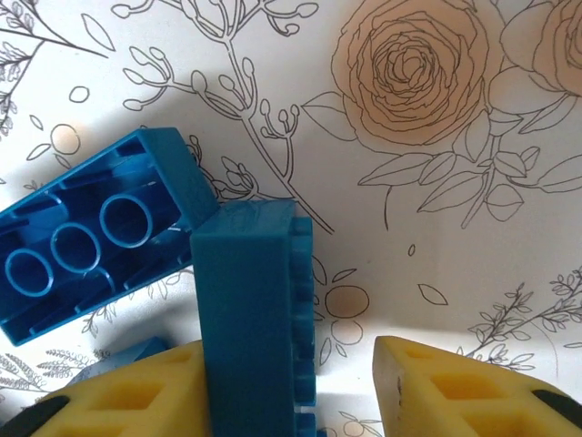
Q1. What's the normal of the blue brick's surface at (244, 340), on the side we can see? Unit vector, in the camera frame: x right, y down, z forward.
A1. (-0.07, 0.25, -0.97)

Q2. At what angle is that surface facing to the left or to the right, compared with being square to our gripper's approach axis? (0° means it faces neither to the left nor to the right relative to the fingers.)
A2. Left by 4 deg.

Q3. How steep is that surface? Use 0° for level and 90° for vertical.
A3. 3 deg.

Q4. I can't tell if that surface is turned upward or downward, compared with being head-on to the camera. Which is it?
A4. Down.

